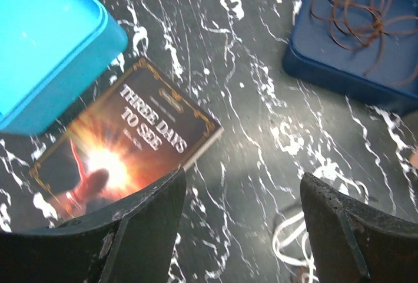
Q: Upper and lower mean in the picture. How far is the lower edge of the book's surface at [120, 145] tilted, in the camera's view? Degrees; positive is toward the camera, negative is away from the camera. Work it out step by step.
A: Normal (right, down, forward): (-0.18, -0.13, -0.98)
Result: 7
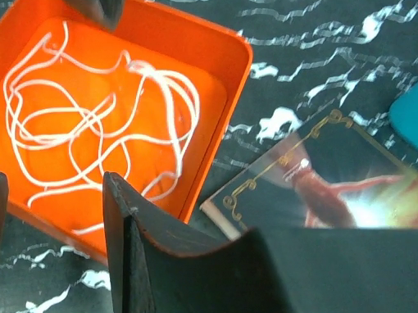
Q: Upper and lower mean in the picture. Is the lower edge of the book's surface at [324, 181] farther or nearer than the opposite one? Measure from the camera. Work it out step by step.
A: Normal (right, down, forward): (0.33, -0.37, -0.87)
Result: Nearer.
